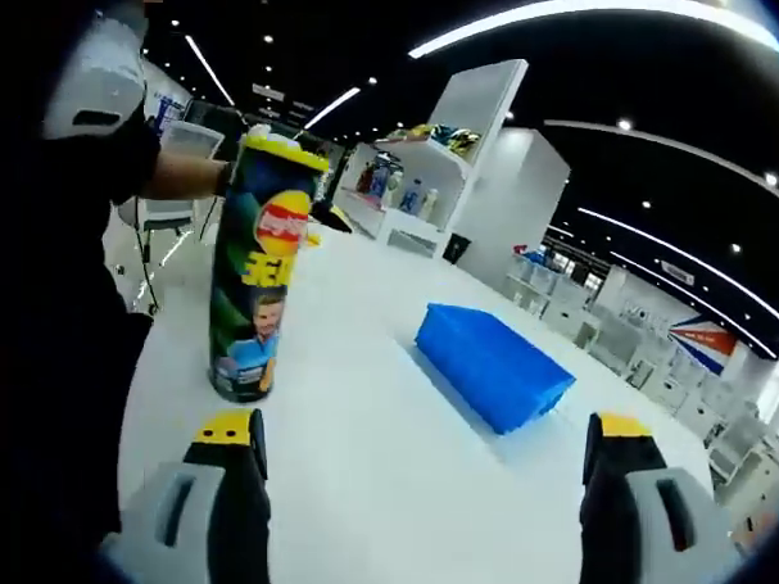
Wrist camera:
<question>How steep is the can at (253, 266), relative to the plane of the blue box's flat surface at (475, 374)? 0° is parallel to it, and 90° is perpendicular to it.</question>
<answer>2°.</answer>
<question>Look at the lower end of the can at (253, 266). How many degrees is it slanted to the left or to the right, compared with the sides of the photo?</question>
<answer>Left by 10°.</answer>
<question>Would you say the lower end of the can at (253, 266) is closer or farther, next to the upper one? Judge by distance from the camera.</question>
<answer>Farther.</answer>
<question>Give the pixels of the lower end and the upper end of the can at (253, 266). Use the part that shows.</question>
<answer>(243, 402) and (291, 134)</answer>
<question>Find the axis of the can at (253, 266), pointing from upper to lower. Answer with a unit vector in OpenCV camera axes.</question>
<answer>(-0.34, 0.88, 0.33)</answer>
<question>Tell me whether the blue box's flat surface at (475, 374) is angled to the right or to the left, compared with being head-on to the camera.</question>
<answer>Left.</answer>
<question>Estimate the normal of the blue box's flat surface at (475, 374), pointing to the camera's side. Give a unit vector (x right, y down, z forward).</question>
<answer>(-0.82, -0.16, -0.55)</answer>
